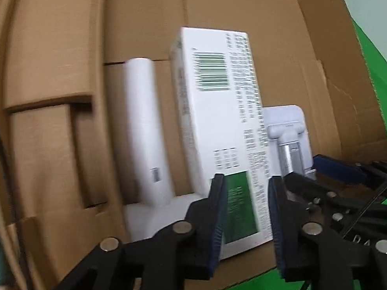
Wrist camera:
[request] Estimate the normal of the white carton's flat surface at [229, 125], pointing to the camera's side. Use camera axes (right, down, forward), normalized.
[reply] (0.30, -0.15, -0.94)
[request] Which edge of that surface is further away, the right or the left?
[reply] the right edge
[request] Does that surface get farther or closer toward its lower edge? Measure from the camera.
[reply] closer
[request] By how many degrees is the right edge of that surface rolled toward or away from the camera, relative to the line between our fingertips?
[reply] away from the camera by 29°
